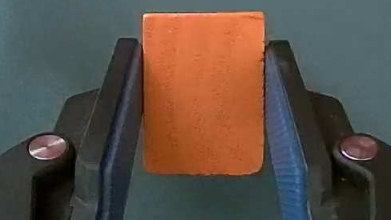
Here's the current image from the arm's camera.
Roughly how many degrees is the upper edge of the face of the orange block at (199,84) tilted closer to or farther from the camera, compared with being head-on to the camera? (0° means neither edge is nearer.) Closer by 3 degrees
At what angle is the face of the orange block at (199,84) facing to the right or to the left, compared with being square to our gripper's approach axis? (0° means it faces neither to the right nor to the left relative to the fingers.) Left by 8 degrees
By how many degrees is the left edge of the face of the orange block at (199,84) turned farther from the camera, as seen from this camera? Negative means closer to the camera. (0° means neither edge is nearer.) 7
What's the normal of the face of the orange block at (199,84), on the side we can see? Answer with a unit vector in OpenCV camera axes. [-0.13, 0.10, -0.99]
